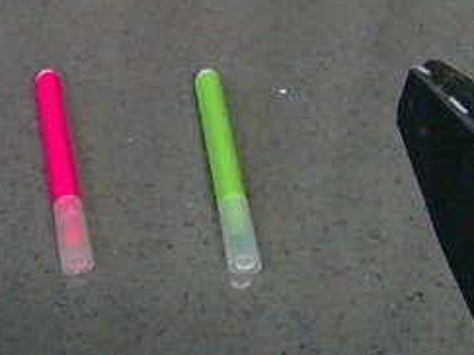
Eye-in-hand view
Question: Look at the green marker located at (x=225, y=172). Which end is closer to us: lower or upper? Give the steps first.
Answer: Ends: upper (x=204, y=69); lower (x=248, y=285)
Axis, lower to upper (right, down, forward): [-0.14, -0.78, 0.61]
Result: The lower end.

